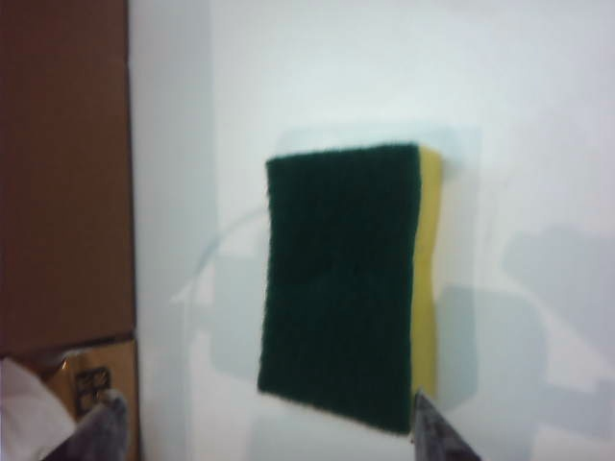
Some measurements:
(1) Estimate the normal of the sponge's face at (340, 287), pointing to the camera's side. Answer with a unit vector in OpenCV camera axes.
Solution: (-0.56, -0.03, -0.83)
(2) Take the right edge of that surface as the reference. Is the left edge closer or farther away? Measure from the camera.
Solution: Farther away
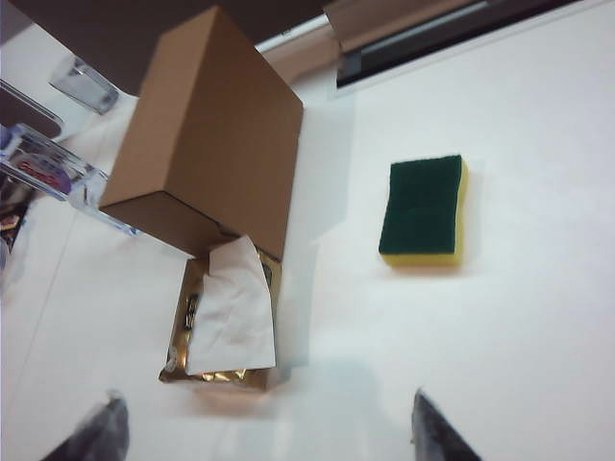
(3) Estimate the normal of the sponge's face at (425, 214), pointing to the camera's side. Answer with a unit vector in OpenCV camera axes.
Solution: (-0.49, -0.43, -0.76)
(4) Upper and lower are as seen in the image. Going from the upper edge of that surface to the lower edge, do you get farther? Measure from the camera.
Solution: No
